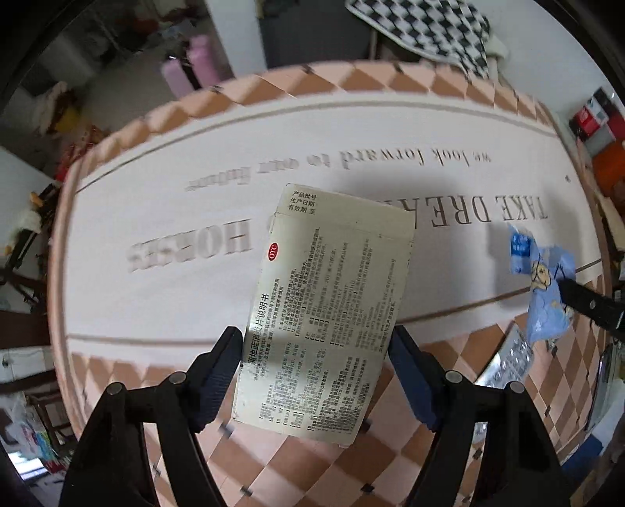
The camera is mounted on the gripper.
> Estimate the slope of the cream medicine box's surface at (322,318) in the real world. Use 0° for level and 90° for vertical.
6°
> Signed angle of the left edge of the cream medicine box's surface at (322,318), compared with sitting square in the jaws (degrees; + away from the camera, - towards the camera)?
2
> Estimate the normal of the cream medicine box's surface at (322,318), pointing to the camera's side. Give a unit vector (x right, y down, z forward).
x=-0.03, y=-0.12, z=-0.99
